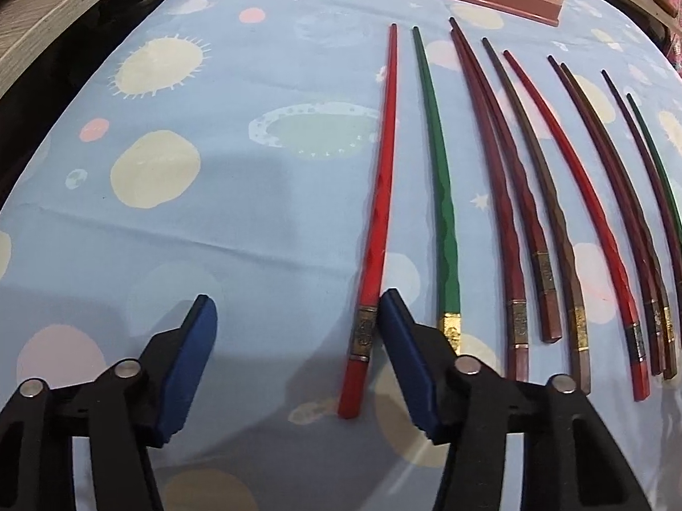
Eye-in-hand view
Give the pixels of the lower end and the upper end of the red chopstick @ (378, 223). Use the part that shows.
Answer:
(345, 419) and (393, 24)
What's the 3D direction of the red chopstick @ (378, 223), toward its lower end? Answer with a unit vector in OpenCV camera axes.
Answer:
x=-0.16, y=0.90, z=-0.41
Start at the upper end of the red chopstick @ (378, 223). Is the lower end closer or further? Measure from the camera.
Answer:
closer
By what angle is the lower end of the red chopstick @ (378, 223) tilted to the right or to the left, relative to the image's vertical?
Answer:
left by 7 degrees
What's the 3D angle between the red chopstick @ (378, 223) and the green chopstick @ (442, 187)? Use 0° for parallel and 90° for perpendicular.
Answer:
4 degrees
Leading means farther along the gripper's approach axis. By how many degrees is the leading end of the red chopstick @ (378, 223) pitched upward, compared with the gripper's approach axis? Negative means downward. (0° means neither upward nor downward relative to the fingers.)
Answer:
44
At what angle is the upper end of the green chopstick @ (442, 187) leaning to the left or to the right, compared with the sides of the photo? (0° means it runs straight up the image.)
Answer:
left by 6 degrees
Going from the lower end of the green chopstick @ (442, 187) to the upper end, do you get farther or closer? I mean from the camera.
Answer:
farther
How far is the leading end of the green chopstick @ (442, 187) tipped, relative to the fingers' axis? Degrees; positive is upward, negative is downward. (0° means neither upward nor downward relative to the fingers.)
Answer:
44
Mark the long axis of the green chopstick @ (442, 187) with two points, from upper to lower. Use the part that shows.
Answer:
(414, 27) and (447, 349)
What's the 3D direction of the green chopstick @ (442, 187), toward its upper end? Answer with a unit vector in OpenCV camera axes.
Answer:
x=0.09, y=-0.91, z=0.40
